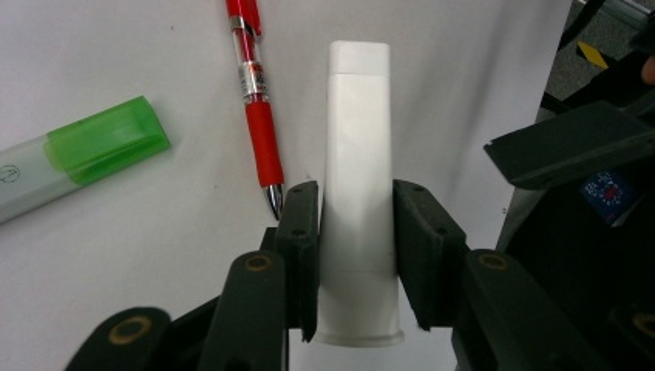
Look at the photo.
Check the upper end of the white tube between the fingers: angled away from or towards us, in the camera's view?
Away
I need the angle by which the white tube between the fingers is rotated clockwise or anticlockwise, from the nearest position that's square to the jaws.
1 deg clockwise
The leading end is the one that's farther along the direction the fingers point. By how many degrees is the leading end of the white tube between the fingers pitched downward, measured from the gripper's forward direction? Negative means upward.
-62
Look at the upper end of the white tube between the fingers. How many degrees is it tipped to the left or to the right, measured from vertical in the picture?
0 deg
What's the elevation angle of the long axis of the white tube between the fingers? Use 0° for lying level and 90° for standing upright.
3 deg
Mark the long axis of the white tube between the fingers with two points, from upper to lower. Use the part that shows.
(359, 42) and (358, 347)
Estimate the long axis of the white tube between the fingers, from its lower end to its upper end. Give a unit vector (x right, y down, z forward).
x=0.02, y=-0.98, z=0.18
